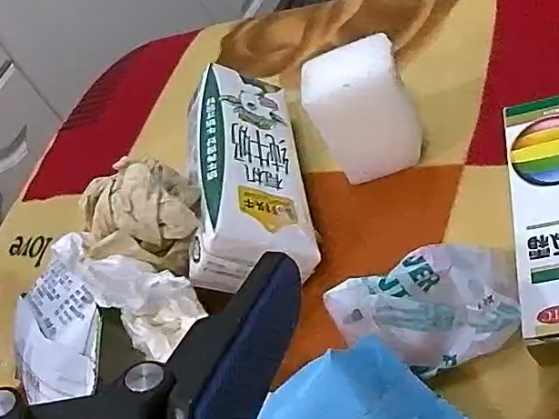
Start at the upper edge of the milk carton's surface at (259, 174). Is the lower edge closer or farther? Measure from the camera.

Closer

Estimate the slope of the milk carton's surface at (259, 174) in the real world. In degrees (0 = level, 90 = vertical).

56°

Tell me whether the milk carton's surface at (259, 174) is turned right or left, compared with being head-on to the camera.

Right

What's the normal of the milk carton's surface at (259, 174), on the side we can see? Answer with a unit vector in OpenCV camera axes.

[0.43, -0.65, -0.63]

